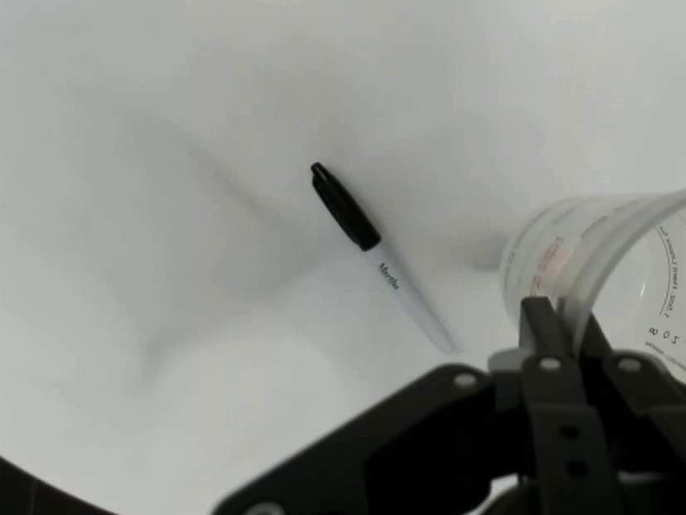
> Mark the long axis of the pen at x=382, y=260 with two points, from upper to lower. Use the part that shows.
x=312, y=164 and x=450, y=353
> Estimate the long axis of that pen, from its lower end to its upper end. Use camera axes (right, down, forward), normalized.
(-0.57, -0.76, -0.32)
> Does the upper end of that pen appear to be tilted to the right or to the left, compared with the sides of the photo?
left
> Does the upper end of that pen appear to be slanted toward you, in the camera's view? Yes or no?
yes
